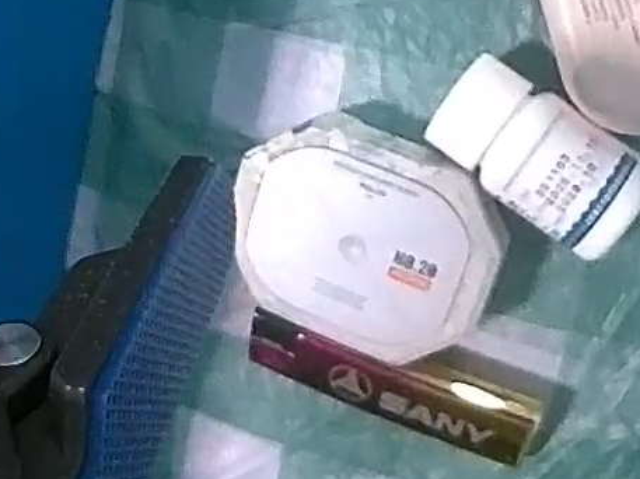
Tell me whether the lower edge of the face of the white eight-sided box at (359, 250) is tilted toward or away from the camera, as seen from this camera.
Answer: away
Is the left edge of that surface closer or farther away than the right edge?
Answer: farther away
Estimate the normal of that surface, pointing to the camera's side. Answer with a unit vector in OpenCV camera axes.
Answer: (-0.35, 0.24, -0.91)
